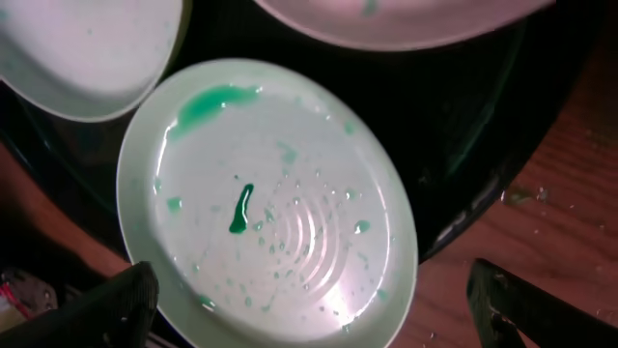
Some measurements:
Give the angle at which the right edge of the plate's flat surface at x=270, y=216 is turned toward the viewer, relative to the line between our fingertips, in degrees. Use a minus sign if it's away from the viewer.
21
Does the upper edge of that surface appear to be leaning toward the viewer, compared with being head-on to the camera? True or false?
True.
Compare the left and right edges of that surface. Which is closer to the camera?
The right edge.
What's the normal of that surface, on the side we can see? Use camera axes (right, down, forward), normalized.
x=-0.36, y=0.24, z=-0.90
